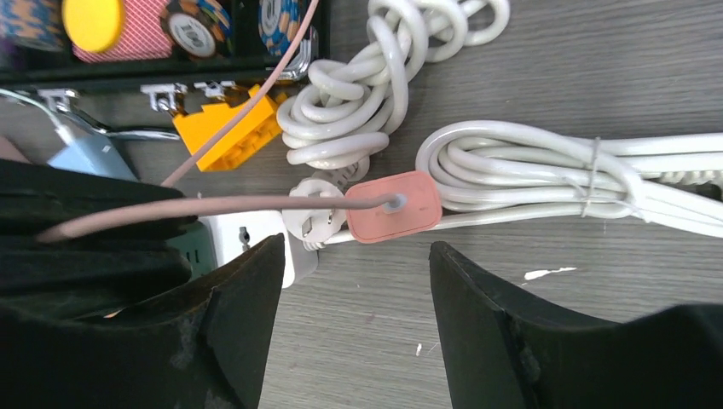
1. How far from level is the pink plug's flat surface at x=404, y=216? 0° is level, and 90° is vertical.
26 degrees.
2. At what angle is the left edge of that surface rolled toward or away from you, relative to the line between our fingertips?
4 degrees toward me.
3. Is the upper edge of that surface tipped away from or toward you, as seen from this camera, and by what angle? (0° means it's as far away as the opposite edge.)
4 degrees away from me.
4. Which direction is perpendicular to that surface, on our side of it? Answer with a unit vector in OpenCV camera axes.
x=0.07, y=-0.10, z=-0.99
